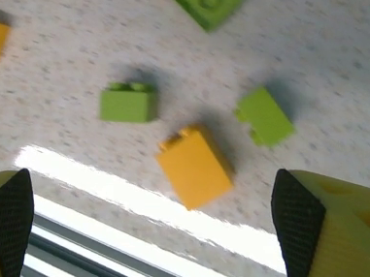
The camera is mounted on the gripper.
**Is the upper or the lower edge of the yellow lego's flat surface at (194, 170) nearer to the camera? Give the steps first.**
Normal (right, down, forward): x=-0.17, y=0.14, z=-0.98
Result: Upper

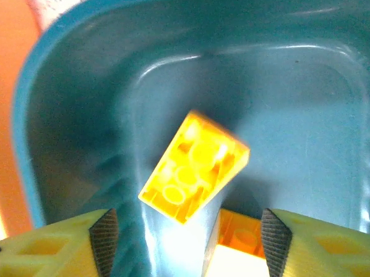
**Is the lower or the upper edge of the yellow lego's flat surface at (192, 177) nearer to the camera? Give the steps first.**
Normal (right, down, forward): x=-0.24, y=0.29, z=-0.93
Result: Upper

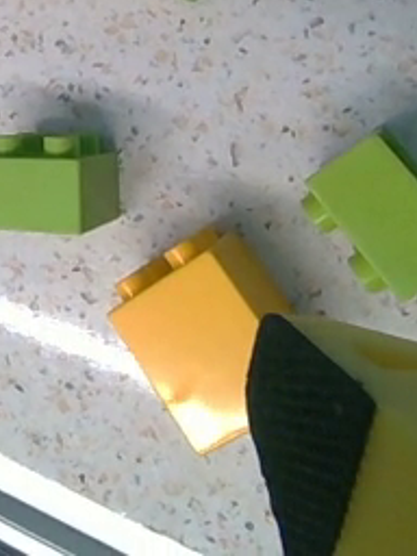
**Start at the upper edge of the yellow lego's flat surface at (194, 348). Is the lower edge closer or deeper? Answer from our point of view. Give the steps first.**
Normal (right, down, forward): x=-0.22, y=0.21, z=-0.95
Result: Deeper

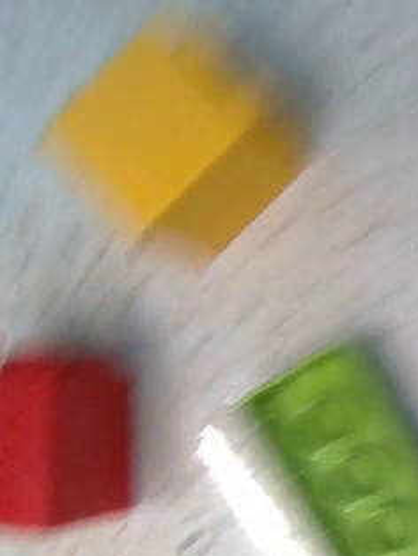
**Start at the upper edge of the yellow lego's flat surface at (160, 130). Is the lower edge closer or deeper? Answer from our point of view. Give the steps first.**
Normal (right, down, forward): x=-0.46, y=-0.13, z=-0.88
Result: Closer

